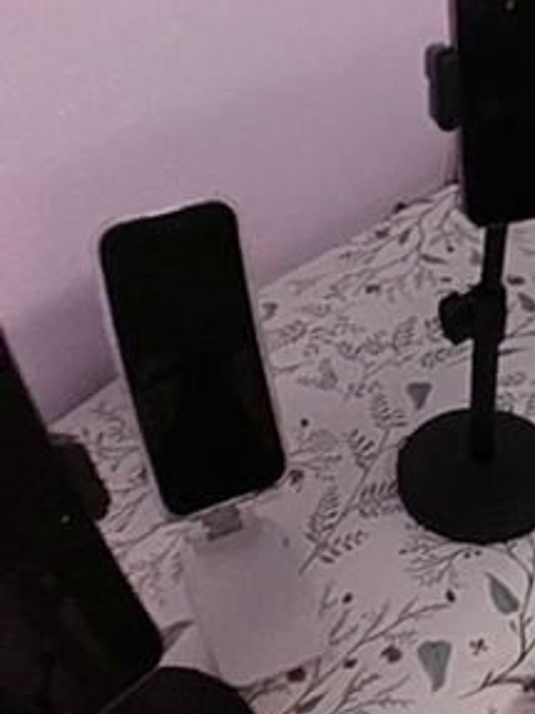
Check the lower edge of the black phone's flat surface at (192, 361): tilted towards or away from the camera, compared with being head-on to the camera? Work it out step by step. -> Normal (right, down, forward): x=0.19, y=0.23, z=-0.96
Result: Away.
